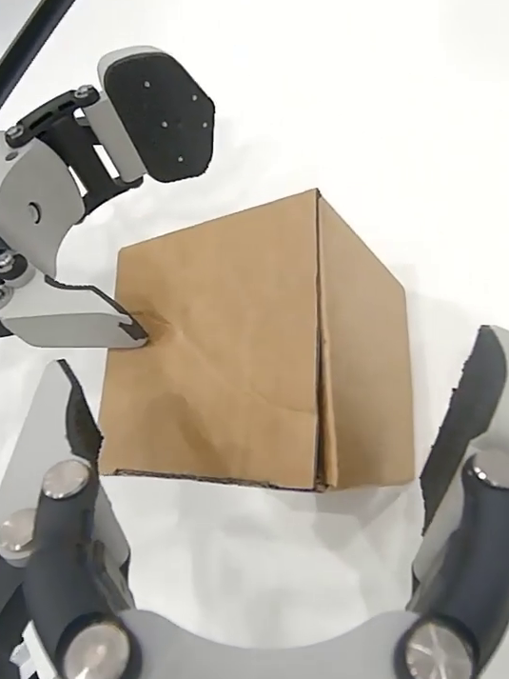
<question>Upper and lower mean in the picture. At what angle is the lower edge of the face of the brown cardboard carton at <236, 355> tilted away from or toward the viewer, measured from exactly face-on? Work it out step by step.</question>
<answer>Normal (right, down, forward): (-0.53, -0.20, -0.82)
Result: toward by 12°</answer>
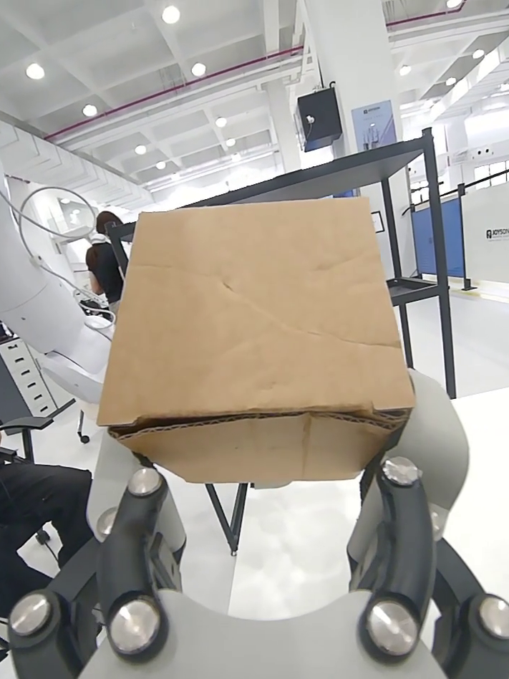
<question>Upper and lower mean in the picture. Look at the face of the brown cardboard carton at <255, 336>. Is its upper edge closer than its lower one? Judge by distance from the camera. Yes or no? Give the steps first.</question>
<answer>Normal (right, down, forward): (-0.09, -0.46, -0.88)
Result: no</answer>
